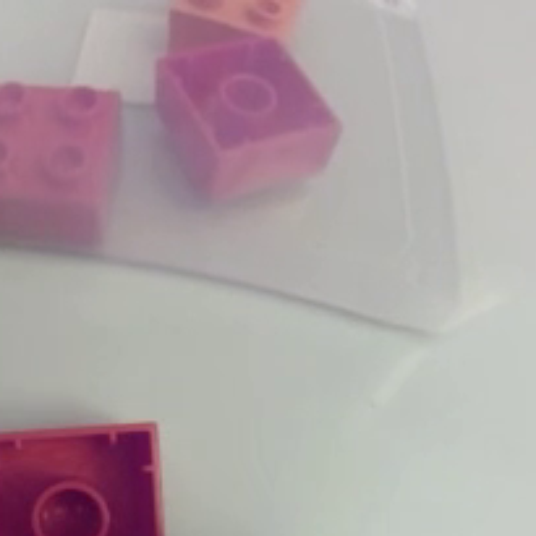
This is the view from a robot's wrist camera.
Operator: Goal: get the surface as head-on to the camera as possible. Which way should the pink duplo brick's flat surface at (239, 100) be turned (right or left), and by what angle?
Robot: Turn it left by 7°.
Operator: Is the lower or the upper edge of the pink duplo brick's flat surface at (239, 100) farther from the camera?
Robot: Upper.
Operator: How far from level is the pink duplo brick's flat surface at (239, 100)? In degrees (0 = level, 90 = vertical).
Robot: 6°.
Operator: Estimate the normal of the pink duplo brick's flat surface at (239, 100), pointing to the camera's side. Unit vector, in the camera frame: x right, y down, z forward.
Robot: x=0.16, y=-0.36, z=-0.92
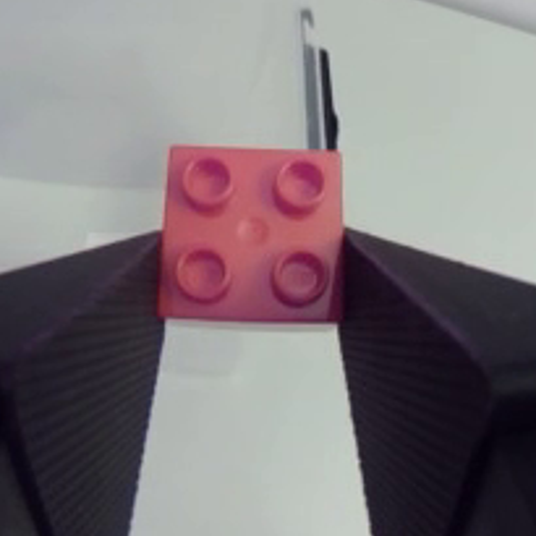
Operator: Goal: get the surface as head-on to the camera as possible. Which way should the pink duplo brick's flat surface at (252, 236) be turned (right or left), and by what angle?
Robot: 0°.
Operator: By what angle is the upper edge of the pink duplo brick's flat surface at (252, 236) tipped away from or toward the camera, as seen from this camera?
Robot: Away by 6°.
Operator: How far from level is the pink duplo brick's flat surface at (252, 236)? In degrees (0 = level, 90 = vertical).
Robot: 23°.
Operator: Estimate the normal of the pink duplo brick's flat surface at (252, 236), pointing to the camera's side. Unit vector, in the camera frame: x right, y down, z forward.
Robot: x=0.03, y=-0.06, z=-1.00
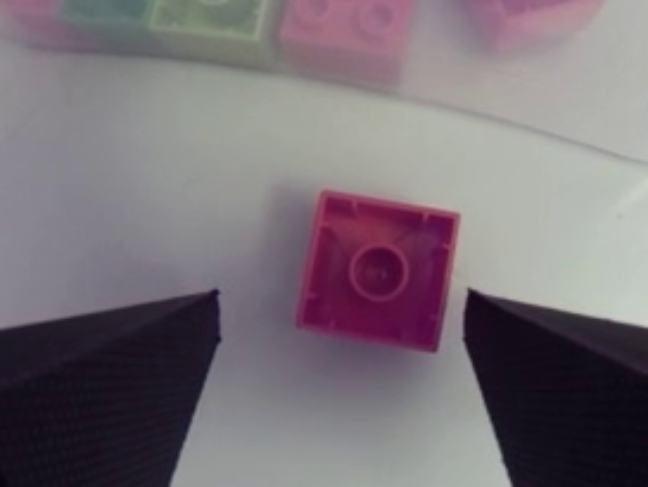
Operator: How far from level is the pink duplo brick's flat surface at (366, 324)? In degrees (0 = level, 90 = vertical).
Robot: 1°.
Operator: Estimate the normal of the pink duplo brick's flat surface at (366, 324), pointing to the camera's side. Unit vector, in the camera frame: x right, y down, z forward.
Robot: x=-0.12, y=-0.08, z=-0.99
